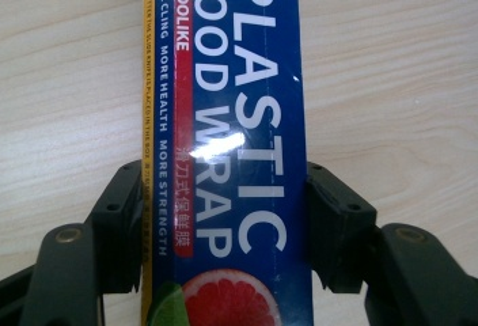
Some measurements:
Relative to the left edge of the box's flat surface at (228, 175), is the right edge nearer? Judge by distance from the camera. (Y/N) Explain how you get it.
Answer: Normal (right, down, forward): [0.32, -0.19, -0.93]
Result: N
